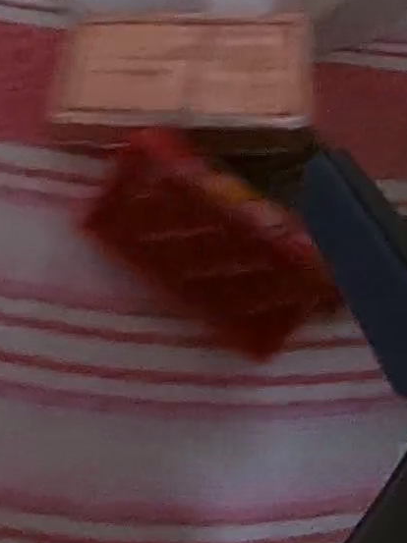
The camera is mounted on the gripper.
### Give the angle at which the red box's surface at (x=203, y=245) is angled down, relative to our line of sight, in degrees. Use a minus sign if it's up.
29

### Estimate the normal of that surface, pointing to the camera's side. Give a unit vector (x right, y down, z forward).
(-0.39, 0.48, -0.79)

